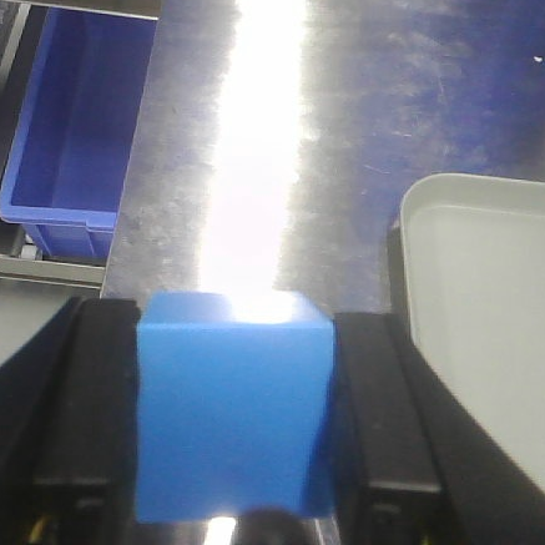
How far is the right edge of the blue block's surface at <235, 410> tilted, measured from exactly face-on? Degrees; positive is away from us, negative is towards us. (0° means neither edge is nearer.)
7
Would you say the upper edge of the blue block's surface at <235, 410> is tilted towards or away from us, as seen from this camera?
towards
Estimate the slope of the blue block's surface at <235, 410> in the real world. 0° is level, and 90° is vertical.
46°
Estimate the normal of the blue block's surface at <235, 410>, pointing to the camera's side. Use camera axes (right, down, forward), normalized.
[0.17, 0.29, -0.94]
